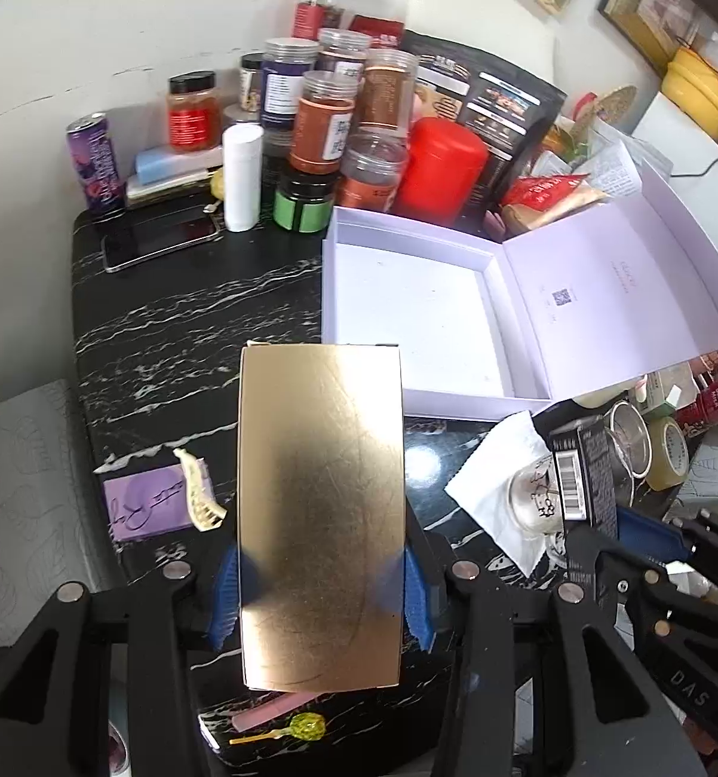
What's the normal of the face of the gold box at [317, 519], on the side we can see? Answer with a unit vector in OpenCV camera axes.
x=0.17, y=-0.20, z=-0.97
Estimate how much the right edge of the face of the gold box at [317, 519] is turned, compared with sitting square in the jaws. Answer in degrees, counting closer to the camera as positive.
-3
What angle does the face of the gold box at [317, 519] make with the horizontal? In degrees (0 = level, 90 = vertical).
14 degrees
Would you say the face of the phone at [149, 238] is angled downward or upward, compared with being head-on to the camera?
upward
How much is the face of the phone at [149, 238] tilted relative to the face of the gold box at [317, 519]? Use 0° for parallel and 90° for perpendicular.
16 degrees
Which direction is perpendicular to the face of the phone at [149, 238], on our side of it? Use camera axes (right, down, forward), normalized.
x=0.22, y=-0.45, z=-0.87
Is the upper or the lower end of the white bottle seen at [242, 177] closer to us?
the upper end
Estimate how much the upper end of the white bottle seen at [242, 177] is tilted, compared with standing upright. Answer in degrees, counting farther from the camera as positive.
0
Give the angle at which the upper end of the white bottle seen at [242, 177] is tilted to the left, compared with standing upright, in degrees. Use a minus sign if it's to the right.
-1
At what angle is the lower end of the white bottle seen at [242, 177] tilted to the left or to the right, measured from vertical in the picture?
2 degrees to the left
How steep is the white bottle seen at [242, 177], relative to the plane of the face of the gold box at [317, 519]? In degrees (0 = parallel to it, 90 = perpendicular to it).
75 degrees
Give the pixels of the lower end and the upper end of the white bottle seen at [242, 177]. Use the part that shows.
[241, 231] and [244, 123]
